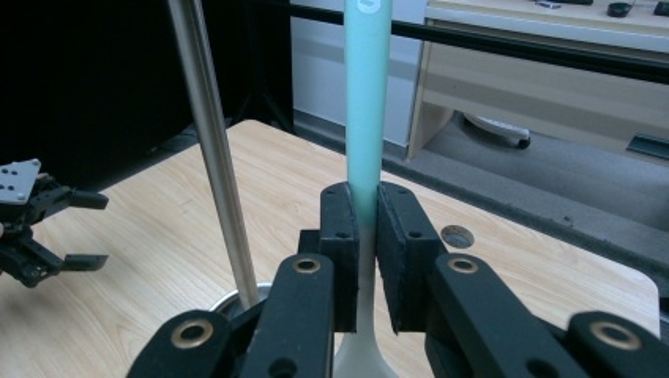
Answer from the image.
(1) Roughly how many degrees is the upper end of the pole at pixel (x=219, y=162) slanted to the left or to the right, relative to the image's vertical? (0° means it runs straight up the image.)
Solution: to the left by 13°
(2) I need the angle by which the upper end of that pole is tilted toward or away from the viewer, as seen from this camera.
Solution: toward the viewer by 38°
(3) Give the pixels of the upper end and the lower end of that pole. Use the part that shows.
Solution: (x=182, y=0) and (x=252, y=307)
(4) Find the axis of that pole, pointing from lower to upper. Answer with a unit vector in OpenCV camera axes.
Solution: (0.01, -0.79, -0.61)
